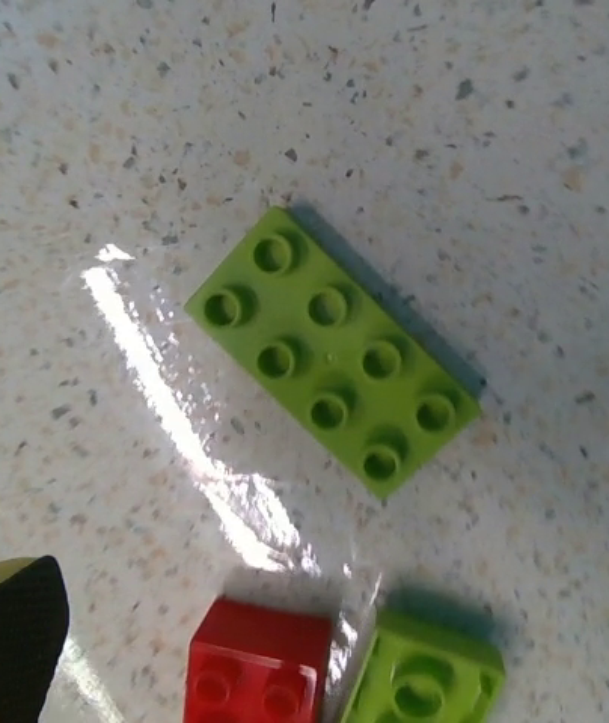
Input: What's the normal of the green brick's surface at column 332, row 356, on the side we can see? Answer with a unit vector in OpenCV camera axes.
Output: [-0.14, 0.12, -0.98]
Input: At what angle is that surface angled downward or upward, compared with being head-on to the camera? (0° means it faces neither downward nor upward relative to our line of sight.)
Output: 6° downward.
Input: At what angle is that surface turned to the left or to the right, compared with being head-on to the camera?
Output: 6° to the left.
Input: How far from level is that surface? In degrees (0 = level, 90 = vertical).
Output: 4°.
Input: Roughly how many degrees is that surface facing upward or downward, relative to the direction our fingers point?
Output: 19° upward.
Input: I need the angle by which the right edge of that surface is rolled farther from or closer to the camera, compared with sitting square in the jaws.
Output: 4° closer to the camera.
